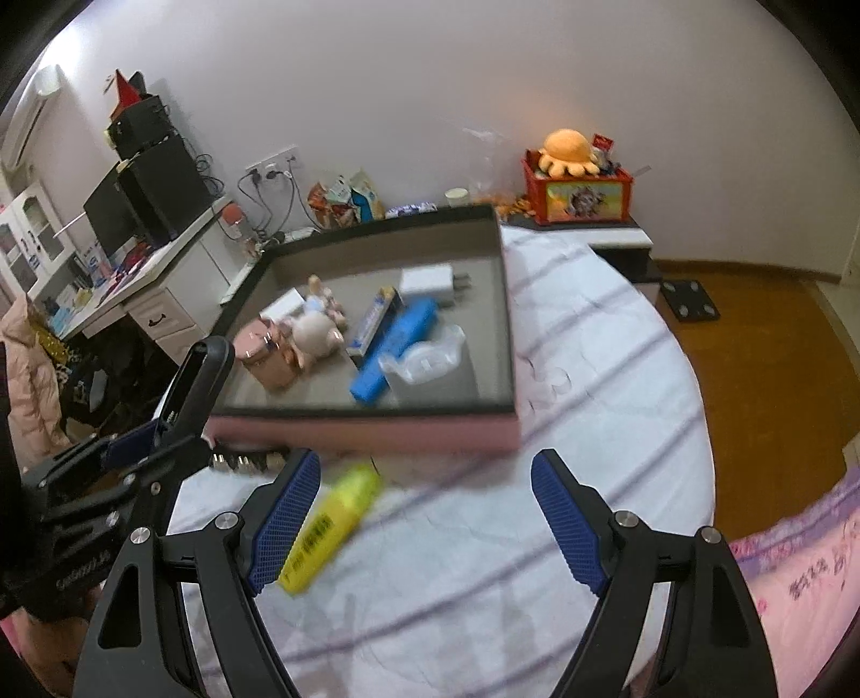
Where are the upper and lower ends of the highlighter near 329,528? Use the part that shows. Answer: 374,466 and 283,588
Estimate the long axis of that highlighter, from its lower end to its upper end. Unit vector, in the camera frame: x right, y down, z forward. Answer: x=0.54, y=-0.70, z=0.47
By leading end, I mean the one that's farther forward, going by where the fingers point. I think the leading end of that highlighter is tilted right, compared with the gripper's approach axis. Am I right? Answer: Yes
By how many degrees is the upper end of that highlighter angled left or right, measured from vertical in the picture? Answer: Right by 37°
